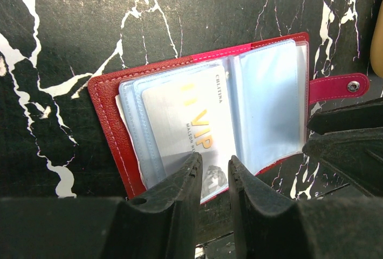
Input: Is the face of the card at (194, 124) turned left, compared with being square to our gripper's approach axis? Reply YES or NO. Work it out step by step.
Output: Normal (right, down, forward): (0.46, 0.28, -0.84)
Fingers: (0.07, -0.76, 0.64)
Result: NO
